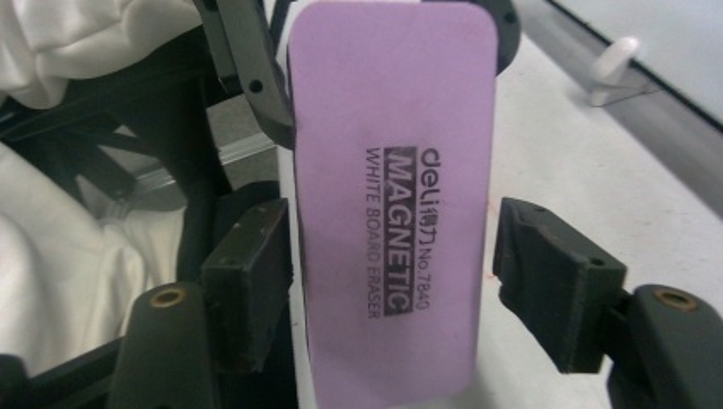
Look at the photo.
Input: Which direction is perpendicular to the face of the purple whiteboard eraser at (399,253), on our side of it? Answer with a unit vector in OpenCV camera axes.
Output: x=0.09, y=0.18, z=-0.98
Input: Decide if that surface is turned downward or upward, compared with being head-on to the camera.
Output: Downward
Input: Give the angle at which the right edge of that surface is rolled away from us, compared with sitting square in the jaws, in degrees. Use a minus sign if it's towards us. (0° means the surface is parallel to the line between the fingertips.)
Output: 5
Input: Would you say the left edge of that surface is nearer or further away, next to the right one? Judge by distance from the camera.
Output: Nearer
